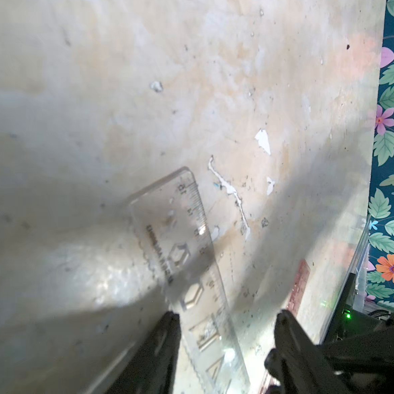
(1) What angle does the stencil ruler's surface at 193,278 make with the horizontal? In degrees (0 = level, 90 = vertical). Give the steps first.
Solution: Normal (right, down, forward): x=0.68, y=0.13, z=-0.73
Up: x=0.66, y=0.13, z=-0.74
Result: 1 degree
